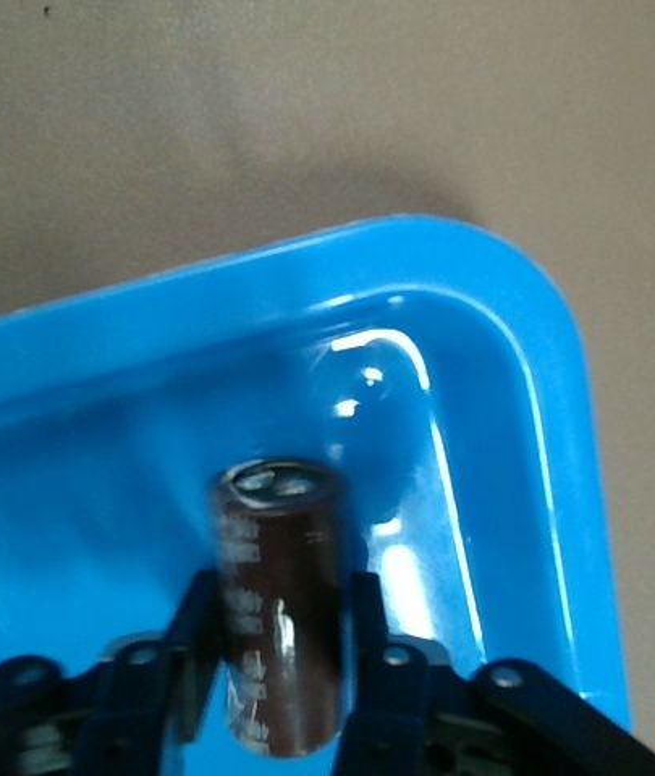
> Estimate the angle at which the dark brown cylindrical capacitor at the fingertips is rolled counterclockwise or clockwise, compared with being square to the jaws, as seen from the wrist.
counterclockwise by 1°
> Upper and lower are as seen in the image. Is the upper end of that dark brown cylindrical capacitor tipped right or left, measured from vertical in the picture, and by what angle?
left by 3°
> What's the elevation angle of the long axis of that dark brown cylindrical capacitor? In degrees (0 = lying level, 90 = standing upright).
4°
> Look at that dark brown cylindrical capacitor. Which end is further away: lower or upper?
the lower end
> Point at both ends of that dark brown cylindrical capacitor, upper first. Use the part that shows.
(272, 460) and (286, 756)
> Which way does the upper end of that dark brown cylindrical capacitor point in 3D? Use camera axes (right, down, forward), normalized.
[-0.03, -0.98, -0.18]
